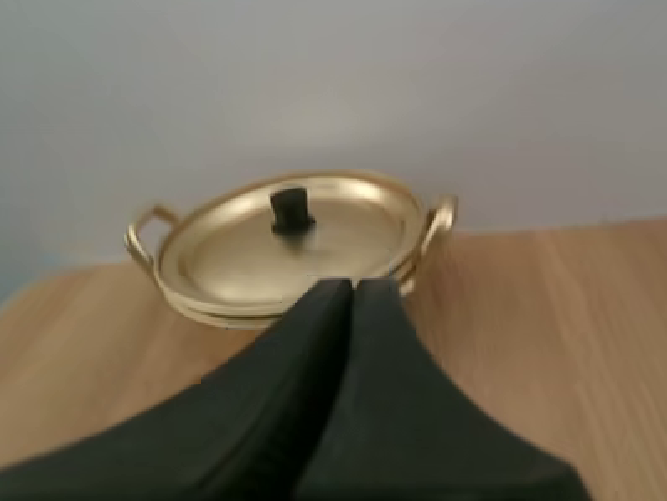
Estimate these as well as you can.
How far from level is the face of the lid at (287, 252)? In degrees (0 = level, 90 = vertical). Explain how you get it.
Normal (right, down, forward): x=-0.15, y=-0.83, z=-0.53
Up: x=-0.16, y=-0.85, z=-0.50
Result: 2 degrees
